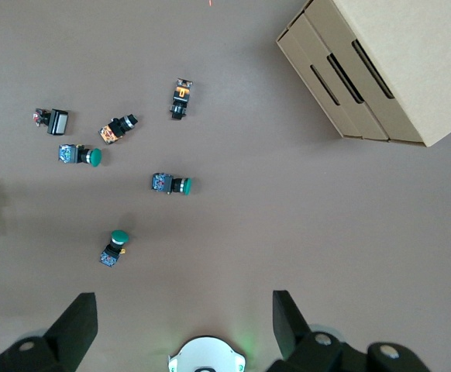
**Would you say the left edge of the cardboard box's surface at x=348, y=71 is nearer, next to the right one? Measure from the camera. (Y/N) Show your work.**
Normal (right, down, forward): [-0.79, 0.61, 0.08]
Result: N

